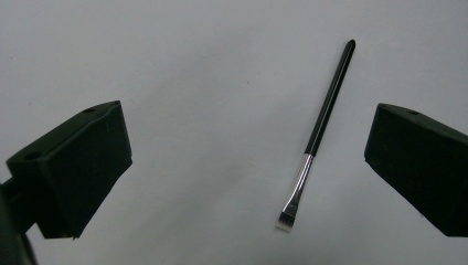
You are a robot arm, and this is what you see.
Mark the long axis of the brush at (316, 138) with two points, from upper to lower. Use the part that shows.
(352, 39) and (282, 229)
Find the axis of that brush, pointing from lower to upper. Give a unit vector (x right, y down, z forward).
(0.41, -0.87, 0.27)
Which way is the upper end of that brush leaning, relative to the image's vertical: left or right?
Right
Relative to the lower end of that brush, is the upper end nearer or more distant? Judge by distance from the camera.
More distant
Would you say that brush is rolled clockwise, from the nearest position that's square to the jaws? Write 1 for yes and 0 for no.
1
